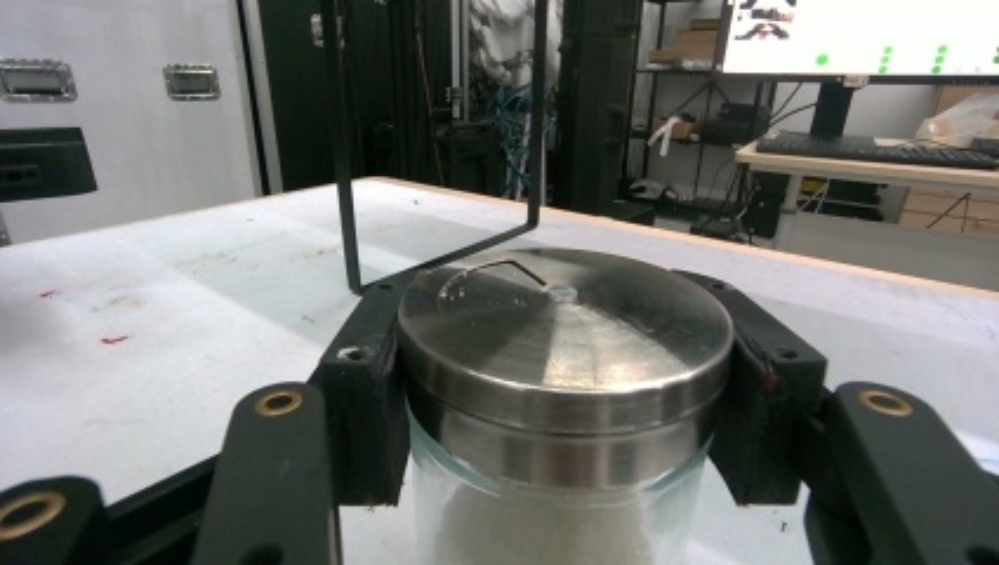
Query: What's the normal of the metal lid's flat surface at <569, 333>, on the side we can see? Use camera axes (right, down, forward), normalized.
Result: x=0.02, y=-0.90, z=-0.43
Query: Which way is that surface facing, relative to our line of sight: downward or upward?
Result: Up.
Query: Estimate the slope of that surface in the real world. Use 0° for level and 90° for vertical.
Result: 3 degrees.
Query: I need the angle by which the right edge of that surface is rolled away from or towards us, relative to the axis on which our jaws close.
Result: Away by 1 degree.
